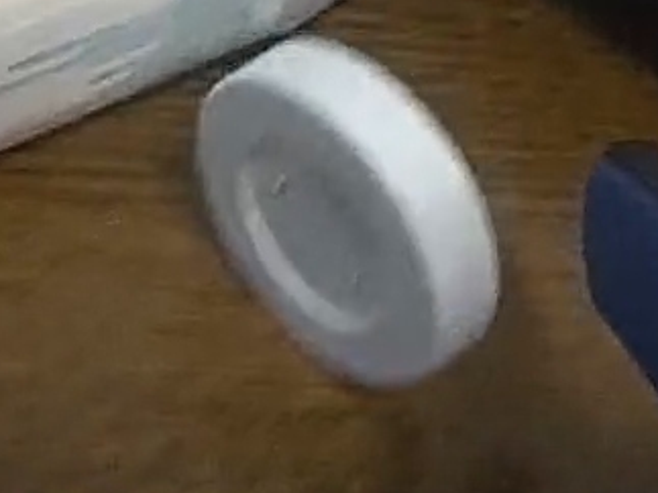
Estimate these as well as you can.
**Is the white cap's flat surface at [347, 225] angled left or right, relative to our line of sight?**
left

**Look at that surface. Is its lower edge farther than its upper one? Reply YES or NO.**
YES

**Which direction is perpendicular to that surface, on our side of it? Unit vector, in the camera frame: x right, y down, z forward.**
x=-0.66, y=0.51, z=-0.54

